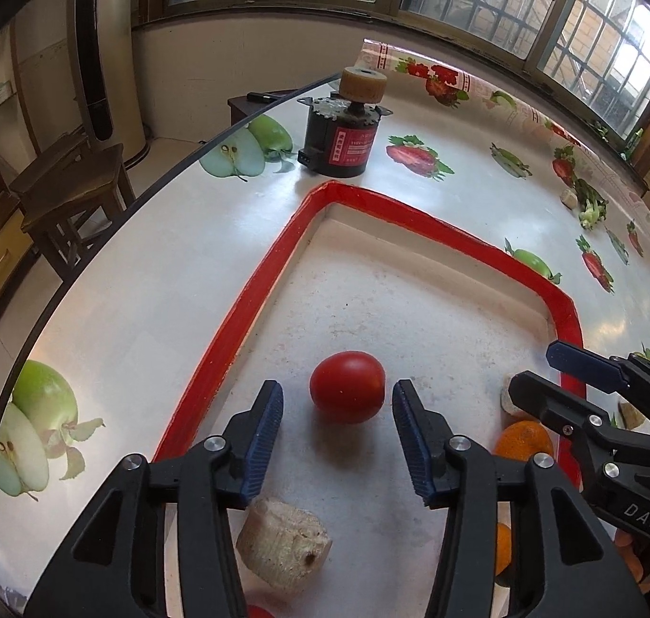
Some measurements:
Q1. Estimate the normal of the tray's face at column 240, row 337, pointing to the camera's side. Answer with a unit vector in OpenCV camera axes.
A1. [0.93, 0.24, -0.28]

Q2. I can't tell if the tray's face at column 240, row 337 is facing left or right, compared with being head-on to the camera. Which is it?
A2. right

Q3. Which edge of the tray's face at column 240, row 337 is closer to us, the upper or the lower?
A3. the upper edge

